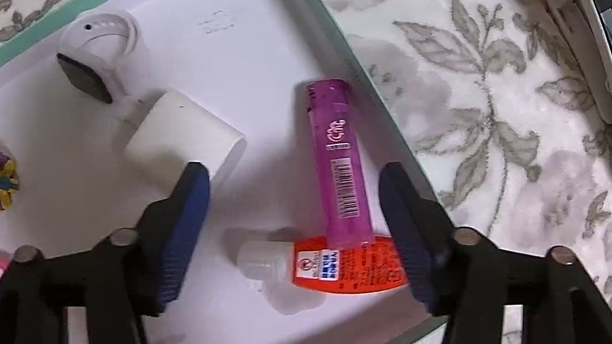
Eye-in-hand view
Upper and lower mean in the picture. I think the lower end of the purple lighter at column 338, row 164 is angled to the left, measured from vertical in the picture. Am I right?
No
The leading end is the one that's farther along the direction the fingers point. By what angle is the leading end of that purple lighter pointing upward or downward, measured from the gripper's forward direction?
43° upward
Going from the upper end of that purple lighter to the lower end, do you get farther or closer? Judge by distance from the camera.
Closer
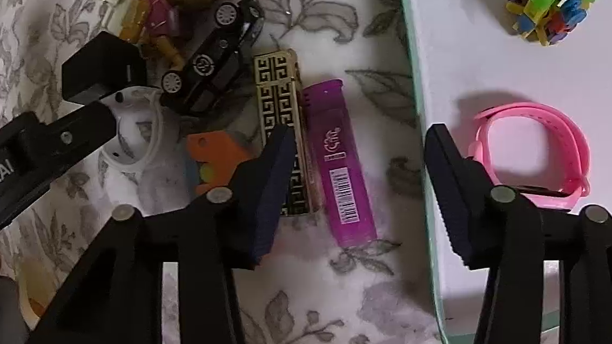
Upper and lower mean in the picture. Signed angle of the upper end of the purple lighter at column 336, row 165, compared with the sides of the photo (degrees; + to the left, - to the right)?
11
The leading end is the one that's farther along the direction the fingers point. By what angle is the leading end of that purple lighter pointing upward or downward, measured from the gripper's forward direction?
56° upward
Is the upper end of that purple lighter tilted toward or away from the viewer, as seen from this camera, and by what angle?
1° toward the viewer
